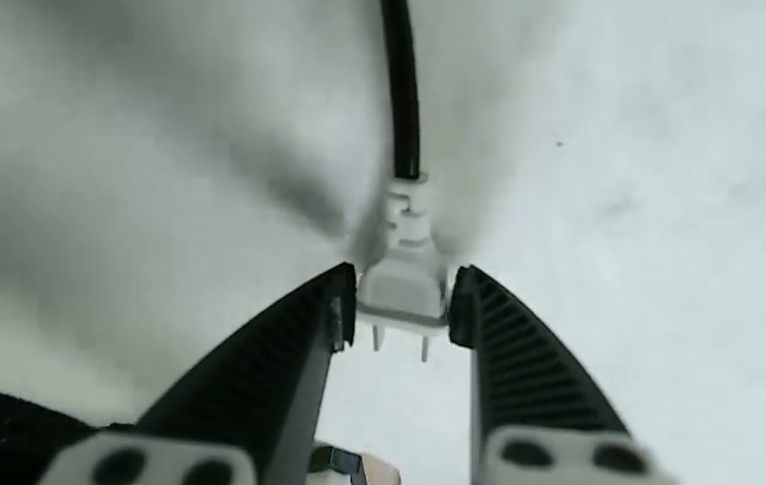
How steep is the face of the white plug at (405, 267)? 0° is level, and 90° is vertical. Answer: 11°
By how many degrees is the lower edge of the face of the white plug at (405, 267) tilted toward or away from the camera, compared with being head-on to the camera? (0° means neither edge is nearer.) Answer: Away from the camera by 37°
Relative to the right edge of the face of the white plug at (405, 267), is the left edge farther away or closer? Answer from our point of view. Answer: Farther away
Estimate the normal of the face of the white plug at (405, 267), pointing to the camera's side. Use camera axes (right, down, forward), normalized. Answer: [-0.20, 0.56, -0.80]
